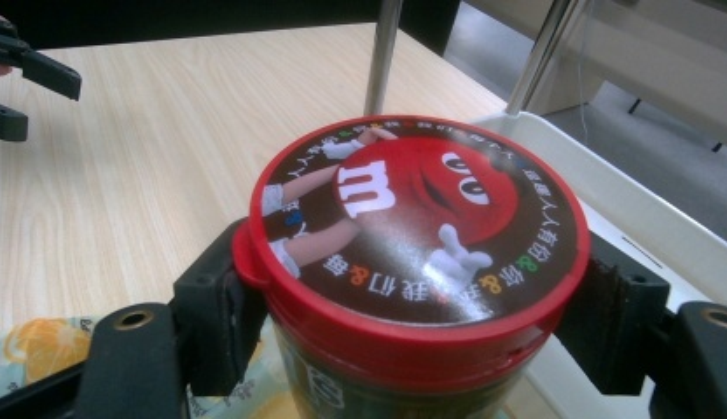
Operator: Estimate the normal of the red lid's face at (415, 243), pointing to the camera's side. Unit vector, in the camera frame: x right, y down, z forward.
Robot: [0.04, -0.72, -0.69]
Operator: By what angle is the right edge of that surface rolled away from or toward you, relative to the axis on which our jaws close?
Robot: away by 2 degrees
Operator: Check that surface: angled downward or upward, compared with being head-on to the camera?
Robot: up
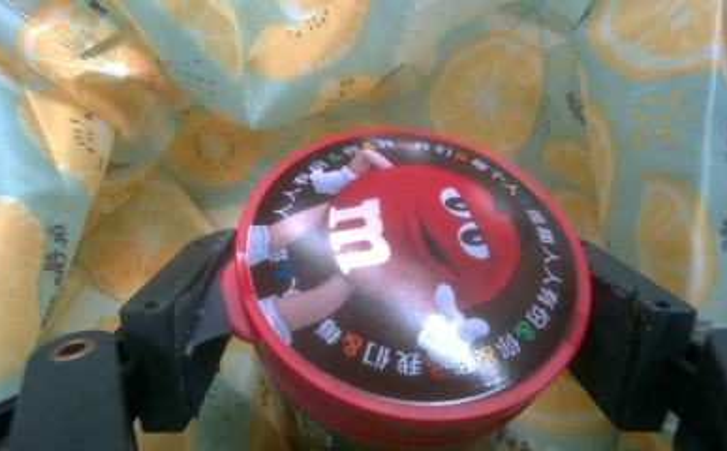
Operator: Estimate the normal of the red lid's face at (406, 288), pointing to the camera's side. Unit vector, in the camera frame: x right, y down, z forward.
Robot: [0.07, -0.61, -0.79]
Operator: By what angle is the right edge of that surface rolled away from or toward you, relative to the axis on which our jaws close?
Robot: away by 2 degrees
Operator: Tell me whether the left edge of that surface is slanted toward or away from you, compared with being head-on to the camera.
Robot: toward
